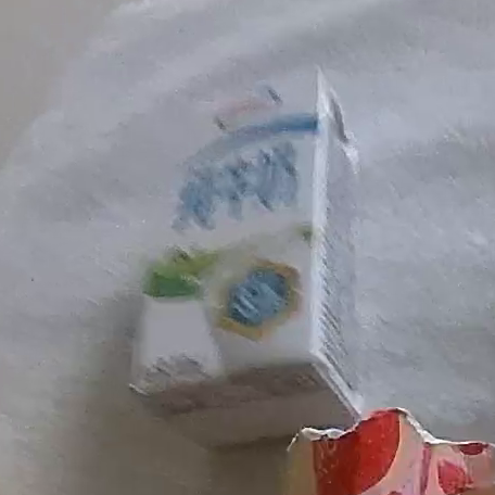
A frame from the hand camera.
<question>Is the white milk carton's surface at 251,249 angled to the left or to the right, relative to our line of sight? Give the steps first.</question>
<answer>Normal (right, down, forward): x=-0.42, y=-0.58, z=-0.70
Result: Left</answer>
